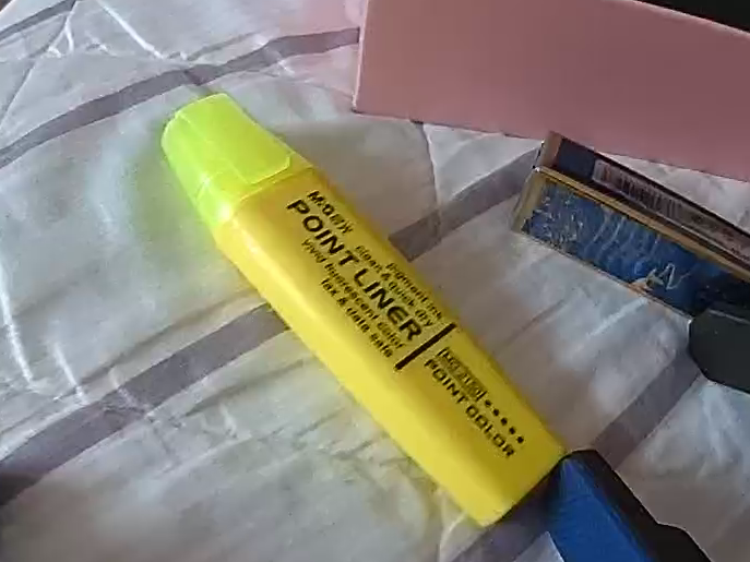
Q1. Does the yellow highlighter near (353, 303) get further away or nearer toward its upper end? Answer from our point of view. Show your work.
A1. Ends: upper (177, 113); lower (525, 495)
Axis, lower to upper (right, down, forward): x=-0.66, y=-0.70, z=0.27
Result: further away

